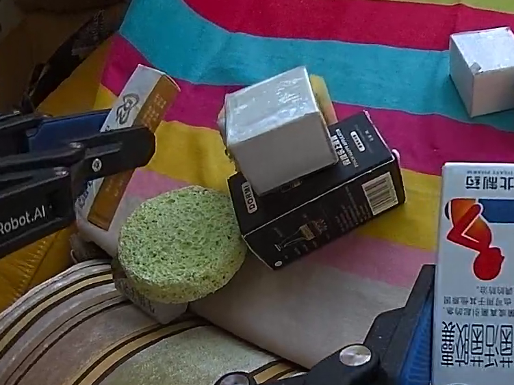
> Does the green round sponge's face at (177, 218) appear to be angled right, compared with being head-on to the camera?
No.
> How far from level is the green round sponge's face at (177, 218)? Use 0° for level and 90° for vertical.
26°.
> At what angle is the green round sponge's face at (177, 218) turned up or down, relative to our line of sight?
Up by 54°.
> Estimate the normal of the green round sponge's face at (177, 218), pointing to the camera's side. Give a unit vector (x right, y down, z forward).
[-0.10, -0.82, -0.56]
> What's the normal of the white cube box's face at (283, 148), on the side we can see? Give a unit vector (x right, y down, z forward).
[0.12, 0.69, -0.71]
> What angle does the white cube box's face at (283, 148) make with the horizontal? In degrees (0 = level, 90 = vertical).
85°.
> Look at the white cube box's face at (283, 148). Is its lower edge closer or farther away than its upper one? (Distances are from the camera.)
Farther away.
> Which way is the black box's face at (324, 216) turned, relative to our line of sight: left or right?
Right.
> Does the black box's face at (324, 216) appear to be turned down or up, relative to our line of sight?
Down.
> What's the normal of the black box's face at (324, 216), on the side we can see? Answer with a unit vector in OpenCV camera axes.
[0.20, 0.69, -0.69]
